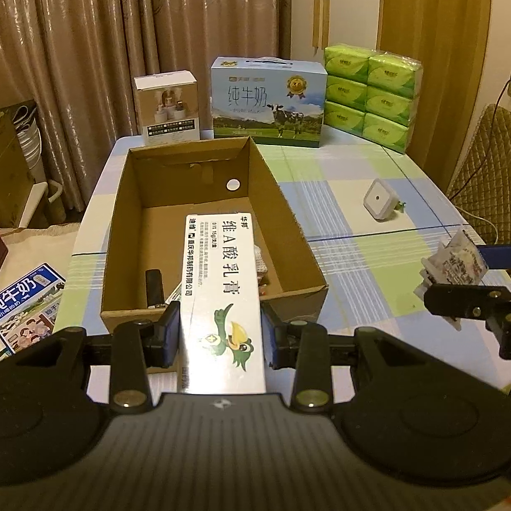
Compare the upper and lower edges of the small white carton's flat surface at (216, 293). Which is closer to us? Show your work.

Normal (right, down, forward): x=0.05, y=-0.56, z=-0.82
Result: The lower edge

